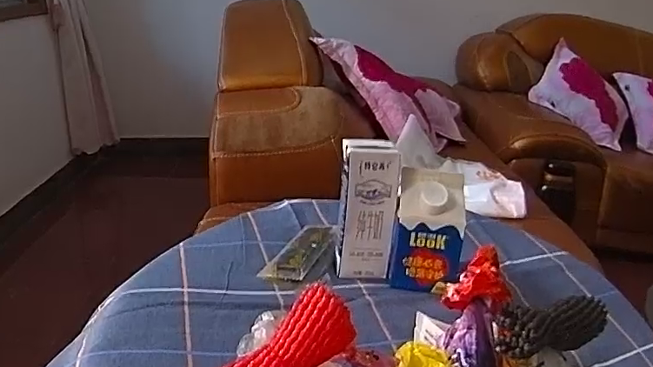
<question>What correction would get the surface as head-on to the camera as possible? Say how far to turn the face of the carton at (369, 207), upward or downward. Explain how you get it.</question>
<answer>Normal (right, down, forward): [0.12, 0.31, -0.94]
Result: Turn it upward by 21°.</answer>
